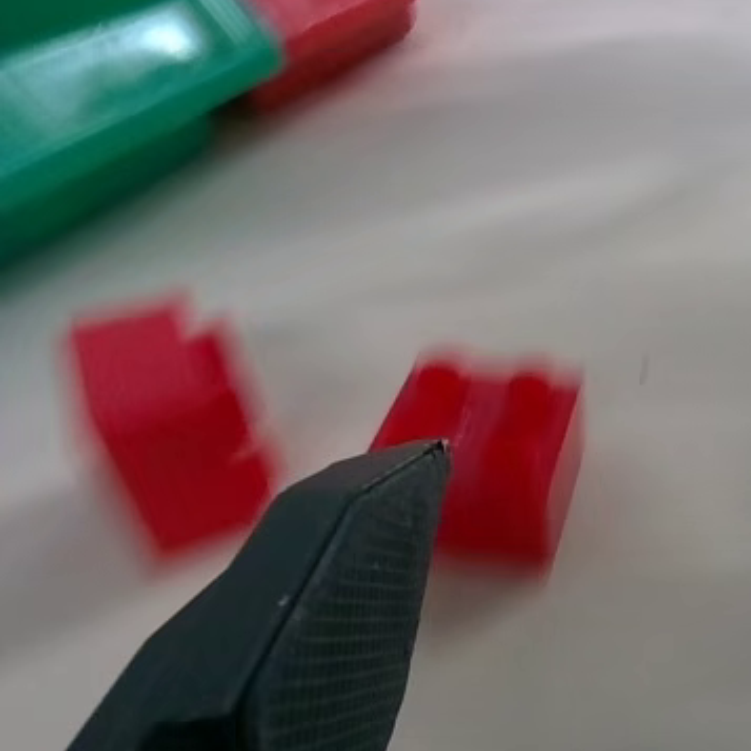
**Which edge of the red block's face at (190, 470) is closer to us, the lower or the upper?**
Upper.

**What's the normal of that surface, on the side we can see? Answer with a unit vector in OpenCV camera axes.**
(0.23, 0.52, -0.82)

